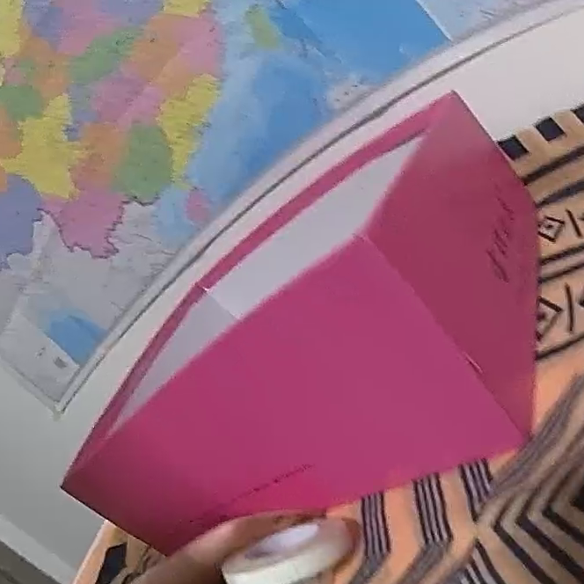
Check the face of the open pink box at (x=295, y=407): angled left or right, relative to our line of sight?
left

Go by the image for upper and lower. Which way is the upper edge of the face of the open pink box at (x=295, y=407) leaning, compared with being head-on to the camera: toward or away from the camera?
toward

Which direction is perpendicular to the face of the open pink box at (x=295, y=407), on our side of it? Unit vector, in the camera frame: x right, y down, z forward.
(-0.31, 0.55, -0.77)

